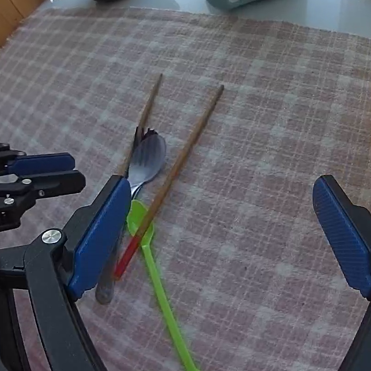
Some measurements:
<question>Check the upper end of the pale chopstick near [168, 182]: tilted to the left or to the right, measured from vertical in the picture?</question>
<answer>To the right</answer>
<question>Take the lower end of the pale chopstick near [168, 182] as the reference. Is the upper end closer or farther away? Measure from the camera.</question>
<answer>Farther away</answer>
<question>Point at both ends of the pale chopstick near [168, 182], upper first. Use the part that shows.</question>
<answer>[223, 85] and [115, 278]</answer>
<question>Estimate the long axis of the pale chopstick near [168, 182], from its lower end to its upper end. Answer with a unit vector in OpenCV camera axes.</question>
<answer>(0.47, -0.87, 0.17)</answer>
